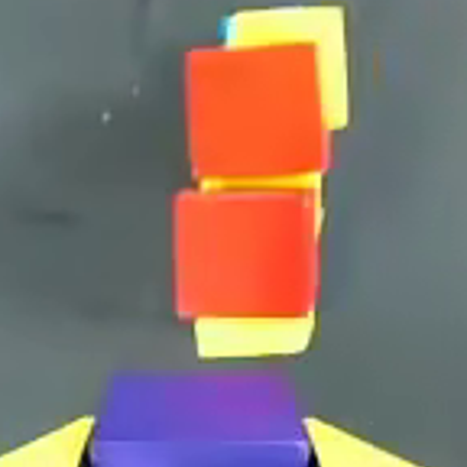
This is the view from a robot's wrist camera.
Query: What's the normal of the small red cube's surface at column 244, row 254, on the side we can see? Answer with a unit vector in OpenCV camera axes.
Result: (-0.15, 0.09, -0.98)
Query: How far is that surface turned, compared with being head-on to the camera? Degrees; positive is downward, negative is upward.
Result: 7
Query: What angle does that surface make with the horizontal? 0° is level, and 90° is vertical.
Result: 2°
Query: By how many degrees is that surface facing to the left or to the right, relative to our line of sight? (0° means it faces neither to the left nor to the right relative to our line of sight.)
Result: left by 8°
